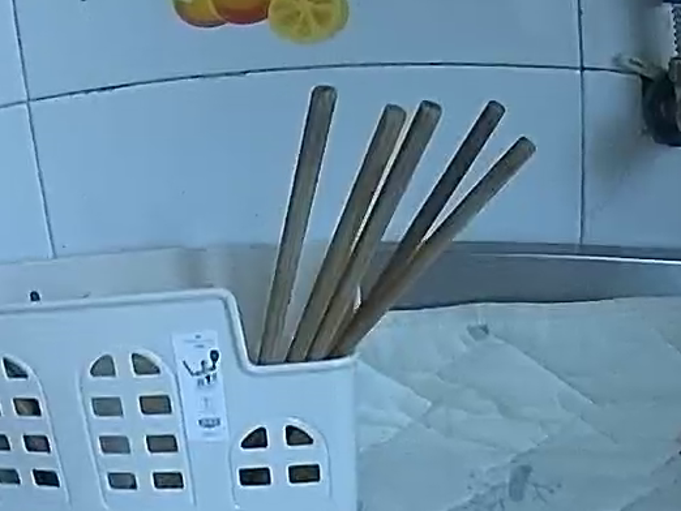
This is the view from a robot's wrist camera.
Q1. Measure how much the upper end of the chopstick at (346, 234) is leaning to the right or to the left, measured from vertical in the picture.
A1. to the right by 22 degrees

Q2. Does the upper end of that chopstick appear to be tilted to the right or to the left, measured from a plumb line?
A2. to the right

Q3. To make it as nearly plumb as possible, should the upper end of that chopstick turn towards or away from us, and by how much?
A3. turn it away from us by 30 degrees

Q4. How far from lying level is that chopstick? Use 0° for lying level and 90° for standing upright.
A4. 56 degrees

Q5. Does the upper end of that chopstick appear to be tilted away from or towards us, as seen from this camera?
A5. towards us

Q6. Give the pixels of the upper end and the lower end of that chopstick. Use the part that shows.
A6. (397, 106) and (293, 363)

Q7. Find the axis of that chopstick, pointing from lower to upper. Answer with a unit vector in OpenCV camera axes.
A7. [0.28, -0.68, -0.68]

